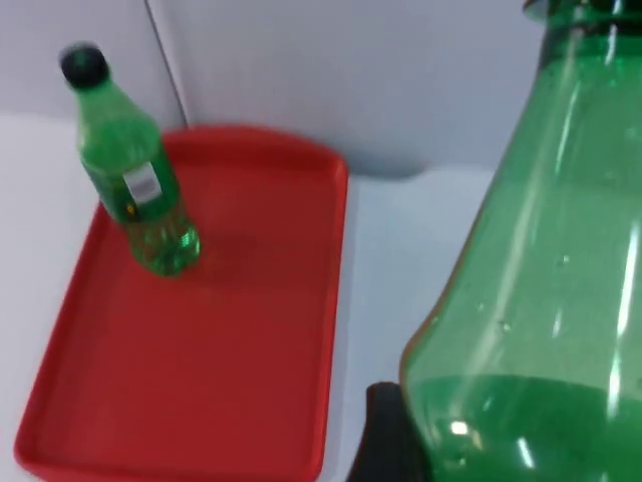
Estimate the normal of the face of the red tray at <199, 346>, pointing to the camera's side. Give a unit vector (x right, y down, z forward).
x=-0.05, y=-0.59, z=-0.81
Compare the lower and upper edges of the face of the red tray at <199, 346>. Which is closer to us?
Lower
